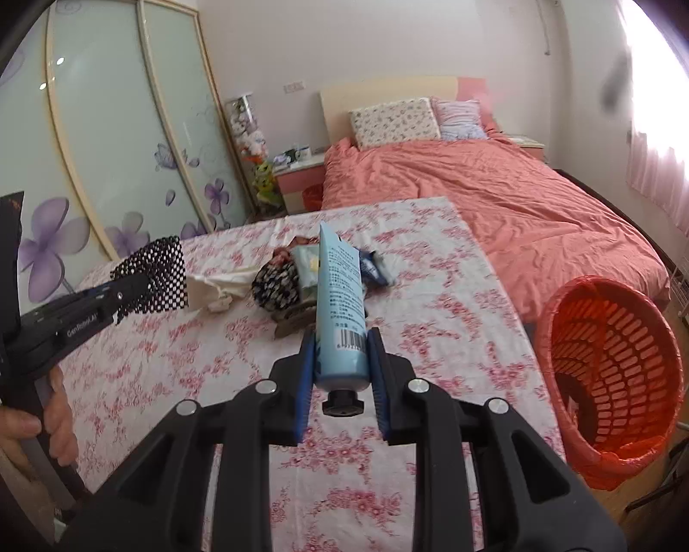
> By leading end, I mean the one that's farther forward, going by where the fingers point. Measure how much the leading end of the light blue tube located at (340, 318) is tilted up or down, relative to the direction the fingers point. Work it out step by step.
Ends: upper (338, 221); lower (343, 415)
Axis, lower to upper (right, down, forward): [-0.03, -0.74, 0.67]
Fingers: [-0.01, -0.26, 0.96]
Result: up by 33 deg
